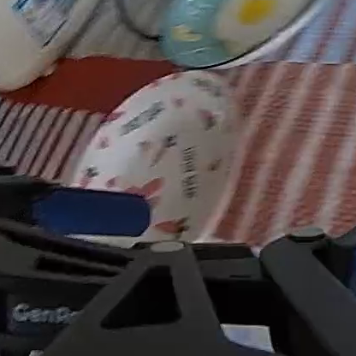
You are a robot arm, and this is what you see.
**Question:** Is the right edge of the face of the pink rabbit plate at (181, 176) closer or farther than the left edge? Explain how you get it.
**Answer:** Normal (right, down, forward): x=-0.62, y=-0.50, z=-0.61
Result: Closer

